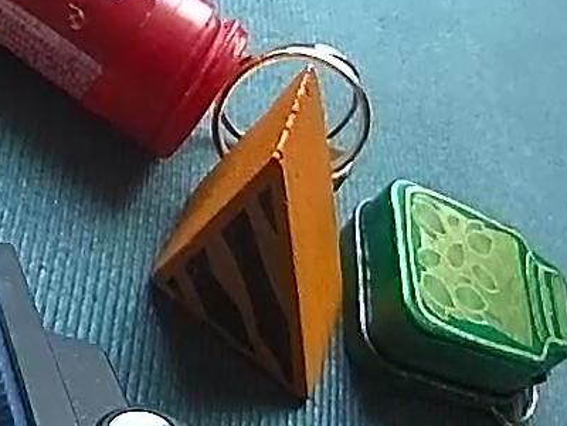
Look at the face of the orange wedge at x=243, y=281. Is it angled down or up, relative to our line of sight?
Down.
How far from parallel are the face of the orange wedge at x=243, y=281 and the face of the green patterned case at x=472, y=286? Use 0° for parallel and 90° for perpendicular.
90°.
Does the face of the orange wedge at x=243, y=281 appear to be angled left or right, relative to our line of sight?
Left.
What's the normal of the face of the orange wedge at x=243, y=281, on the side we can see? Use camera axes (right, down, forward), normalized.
[-0.24, 0.62, -0.75]
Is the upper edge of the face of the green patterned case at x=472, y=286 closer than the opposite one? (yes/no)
No.
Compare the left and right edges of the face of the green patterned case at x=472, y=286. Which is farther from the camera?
Right.
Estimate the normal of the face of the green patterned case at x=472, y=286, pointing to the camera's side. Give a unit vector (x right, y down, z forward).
[0.55, -0.54, -0.63]
